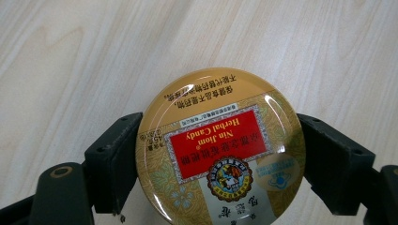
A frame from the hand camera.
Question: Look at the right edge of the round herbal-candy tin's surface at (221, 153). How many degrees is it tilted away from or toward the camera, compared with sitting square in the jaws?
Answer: 2 degrees away from the camera

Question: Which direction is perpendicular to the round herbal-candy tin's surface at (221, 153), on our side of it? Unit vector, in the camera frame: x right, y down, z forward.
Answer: (0.03, -0.08, -1.00)

